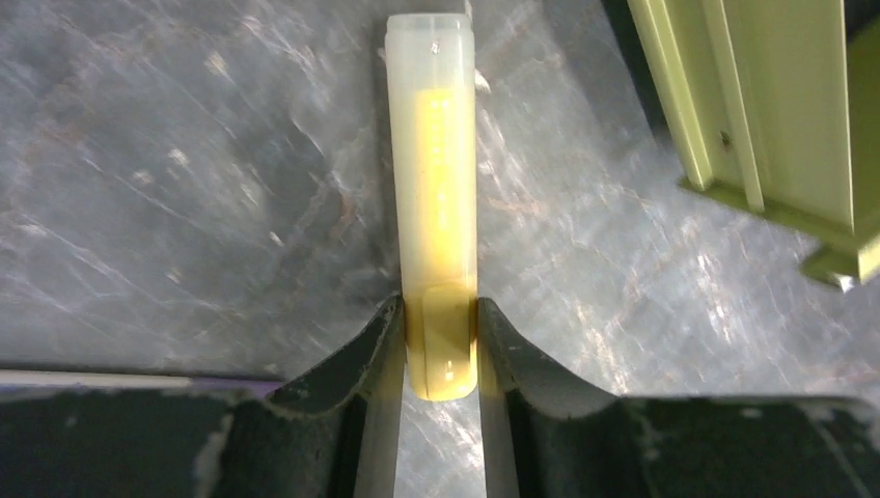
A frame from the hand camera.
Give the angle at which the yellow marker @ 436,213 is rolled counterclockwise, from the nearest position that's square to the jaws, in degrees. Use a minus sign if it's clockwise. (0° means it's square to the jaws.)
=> 1
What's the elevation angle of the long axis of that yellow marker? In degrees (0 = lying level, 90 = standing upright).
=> 2 degrees
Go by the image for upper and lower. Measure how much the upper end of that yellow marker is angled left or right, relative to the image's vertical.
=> 2 degrees left
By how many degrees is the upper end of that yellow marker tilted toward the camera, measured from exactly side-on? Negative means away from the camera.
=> 18
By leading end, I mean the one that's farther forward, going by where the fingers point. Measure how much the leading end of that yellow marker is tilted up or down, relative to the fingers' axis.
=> 59 degrees up
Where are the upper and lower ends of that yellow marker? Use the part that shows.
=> 428,14 and 443,399
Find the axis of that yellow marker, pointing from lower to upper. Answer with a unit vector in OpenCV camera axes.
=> x=-0.03, y=-0.94, z=-0.34
